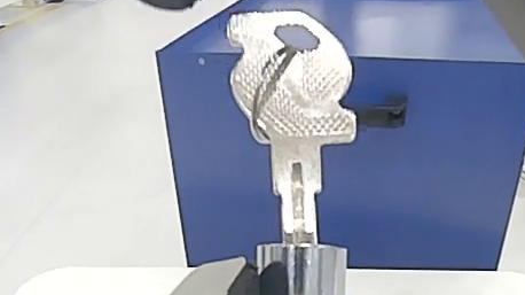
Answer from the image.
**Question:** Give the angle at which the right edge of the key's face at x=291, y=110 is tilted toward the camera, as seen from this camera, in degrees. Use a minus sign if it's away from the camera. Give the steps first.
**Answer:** Normal (right, down, forward): (-0.10, -0.25, -0.96)
Result: 3

